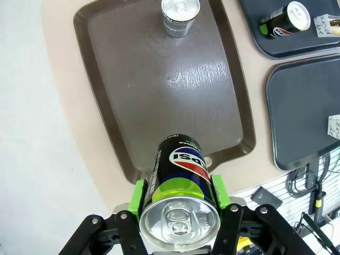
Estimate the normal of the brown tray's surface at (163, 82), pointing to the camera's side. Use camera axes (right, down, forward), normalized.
[0.03, 0.27, -0.96]
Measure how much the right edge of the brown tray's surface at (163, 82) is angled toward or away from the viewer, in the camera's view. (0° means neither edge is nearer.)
0°
